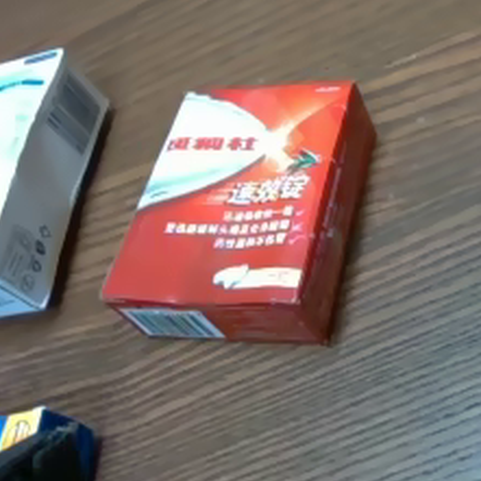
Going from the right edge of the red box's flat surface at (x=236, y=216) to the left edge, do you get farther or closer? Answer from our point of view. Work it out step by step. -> Normal (right, down, forward): [-0.46, -0.49, -0.74]
Result: farther
